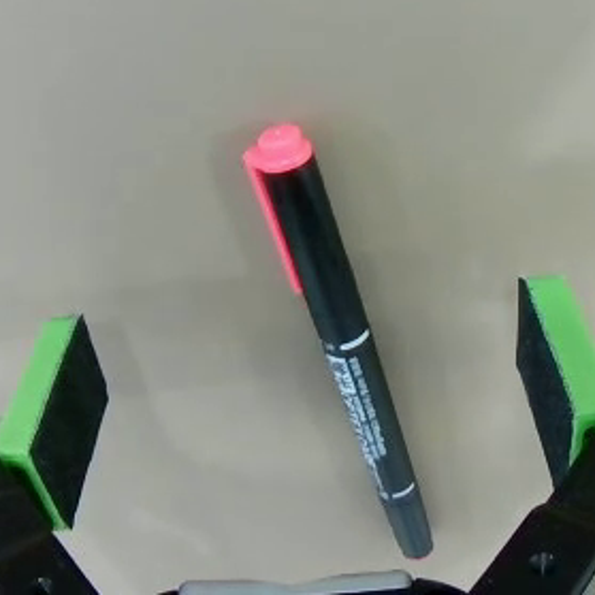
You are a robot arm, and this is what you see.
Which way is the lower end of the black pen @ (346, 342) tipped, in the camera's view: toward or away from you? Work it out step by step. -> Ends: lower (423, 556); upper (270, 128)
Axis, upper to lower (right, down, forward): (0.29, 0.77, 0.56)
Result: Away from me.
